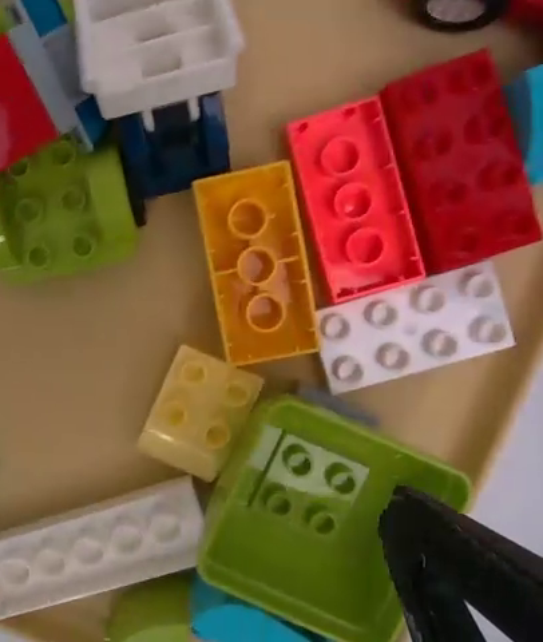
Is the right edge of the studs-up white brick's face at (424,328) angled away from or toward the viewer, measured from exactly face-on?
away from the viewer

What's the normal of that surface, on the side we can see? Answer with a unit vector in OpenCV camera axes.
[0.10, 0.09, -0.99]

